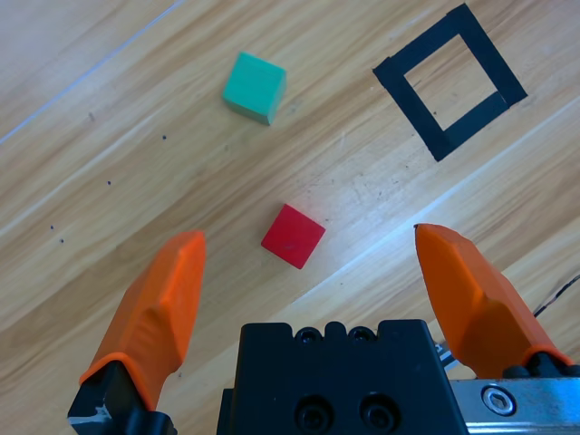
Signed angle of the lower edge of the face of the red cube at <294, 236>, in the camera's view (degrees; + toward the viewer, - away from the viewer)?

-6

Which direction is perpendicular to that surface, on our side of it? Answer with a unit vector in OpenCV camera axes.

(-0.01, 0.05, -1.00)

